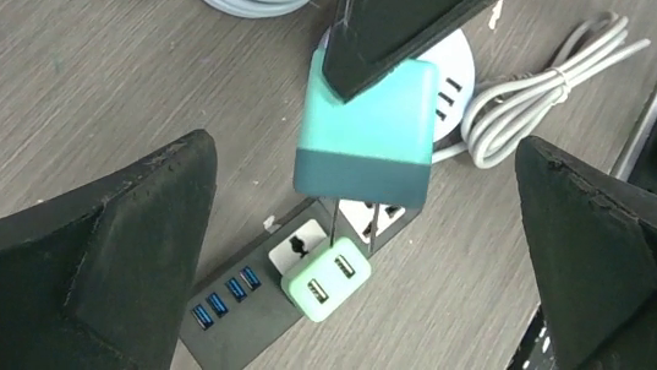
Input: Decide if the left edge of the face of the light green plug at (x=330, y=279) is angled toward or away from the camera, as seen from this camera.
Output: Toward the camera
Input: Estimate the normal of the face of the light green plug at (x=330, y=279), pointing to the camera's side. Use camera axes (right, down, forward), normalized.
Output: [0.19, -0.08, -0.98]
